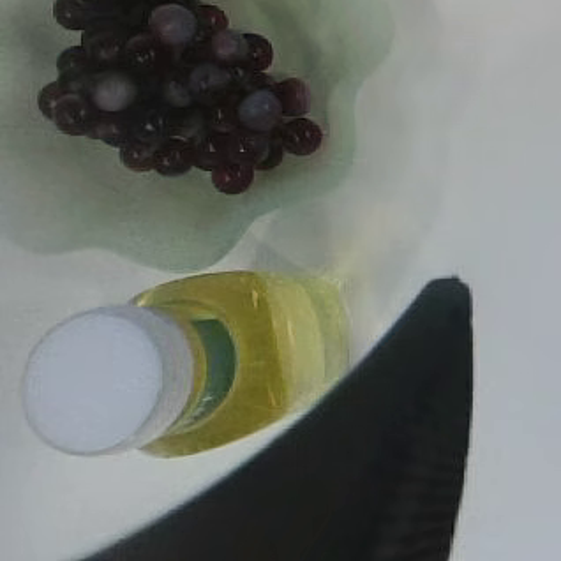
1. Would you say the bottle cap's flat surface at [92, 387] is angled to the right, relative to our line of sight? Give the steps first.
Normal (right, down, forward): (-0.24, -0.03, -0.97)
Result: no
